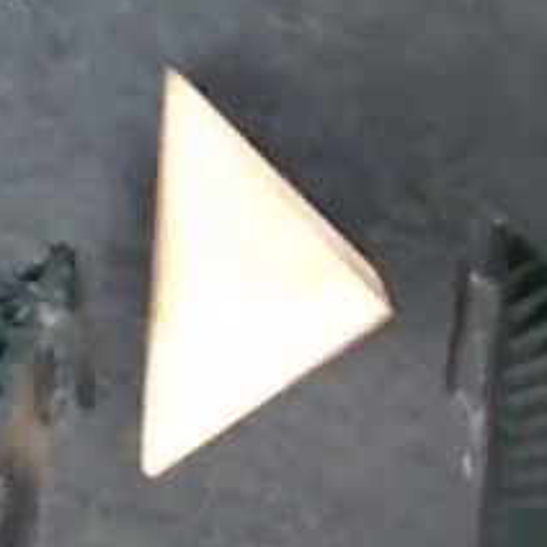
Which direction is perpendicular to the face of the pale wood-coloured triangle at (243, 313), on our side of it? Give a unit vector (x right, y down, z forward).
[0.02, 0.47, -0.88]
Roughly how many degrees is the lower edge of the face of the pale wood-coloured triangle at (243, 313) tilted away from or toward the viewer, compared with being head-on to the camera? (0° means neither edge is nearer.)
30° away
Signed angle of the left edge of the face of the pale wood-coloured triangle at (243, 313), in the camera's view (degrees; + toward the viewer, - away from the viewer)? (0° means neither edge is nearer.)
0
